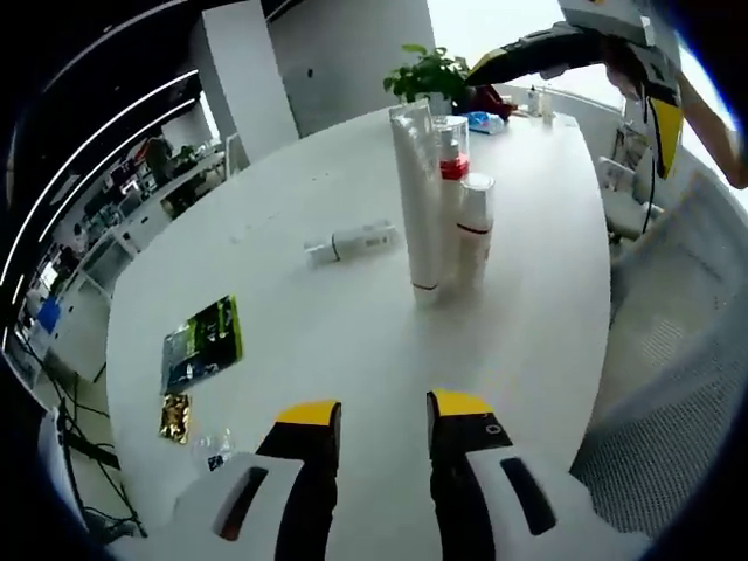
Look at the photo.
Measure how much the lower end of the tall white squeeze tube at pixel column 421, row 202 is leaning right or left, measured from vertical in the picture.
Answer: Right by 5 deg.
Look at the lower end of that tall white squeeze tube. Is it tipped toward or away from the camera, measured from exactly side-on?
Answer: Away.
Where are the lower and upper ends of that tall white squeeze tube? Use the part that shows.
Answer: column 427, row 305 and column 408, row 100
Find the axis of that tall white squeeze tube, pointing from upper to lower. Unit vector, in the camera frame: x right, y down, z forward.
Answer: x=0.18, y=0.69, z=0.70
